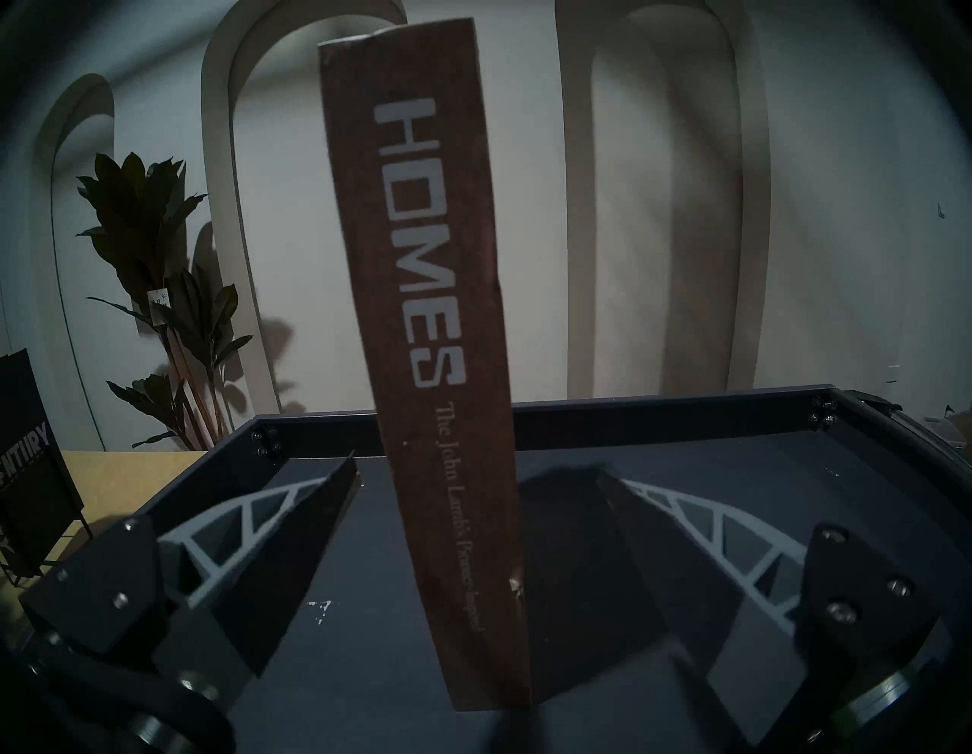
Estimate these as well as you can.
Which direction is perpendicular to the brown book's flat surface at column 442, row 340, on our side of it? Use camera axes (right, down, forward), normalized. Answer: [0.01, 0.34, -0.94]
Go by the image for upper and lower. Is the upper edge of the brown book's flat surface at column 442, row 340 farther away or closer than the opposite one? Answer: closer
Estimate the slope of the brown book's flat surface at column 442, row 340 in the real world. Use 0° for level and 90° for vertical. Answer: 90 degrees
